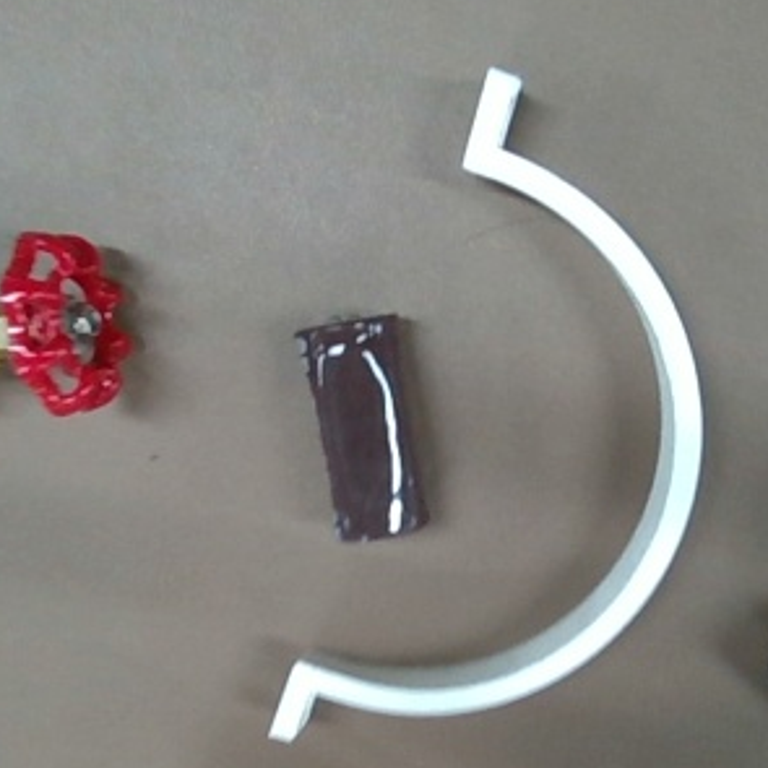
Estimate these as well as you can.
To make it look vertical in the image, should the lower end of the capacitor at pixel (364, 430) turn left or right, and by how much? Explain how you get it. Ends: lower (382, 539); upper (346, 319)
Result: Turn it left by 10 degrees
